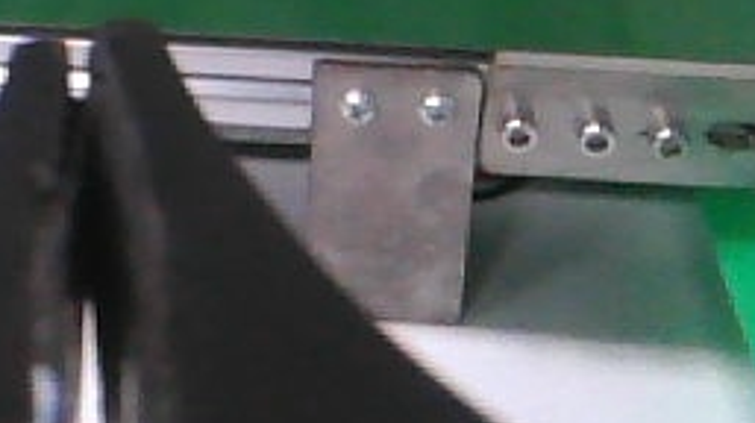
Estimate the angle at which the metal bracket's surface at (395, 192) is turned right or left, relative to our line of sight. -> Right by 2°.
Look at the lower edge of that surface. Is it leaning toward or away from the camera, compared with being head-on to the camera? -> Away.
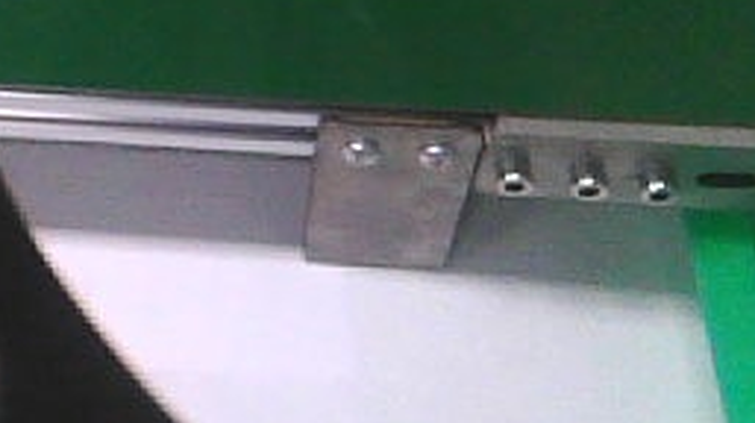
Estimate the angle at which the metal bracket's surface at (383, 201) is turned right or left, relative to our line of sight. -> Right by 1°.
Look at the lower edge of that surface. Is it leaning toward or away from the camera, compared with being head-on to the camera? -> Away.
